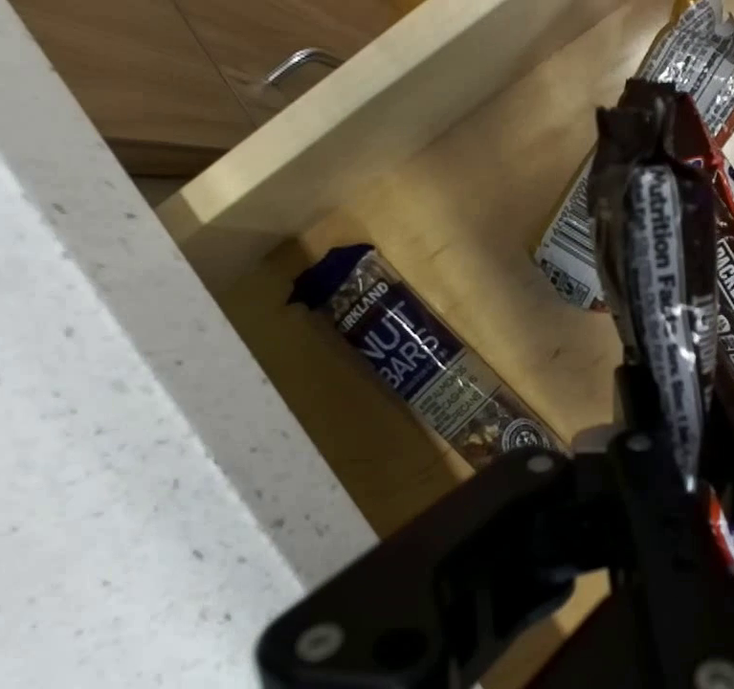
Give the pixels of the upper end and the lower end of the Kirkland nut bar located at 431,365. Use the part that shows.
325,251 and 533,474
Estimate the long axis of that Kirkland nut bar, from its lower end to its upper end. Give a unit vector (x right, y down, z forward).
(-0.67, -0.73, 0.13)
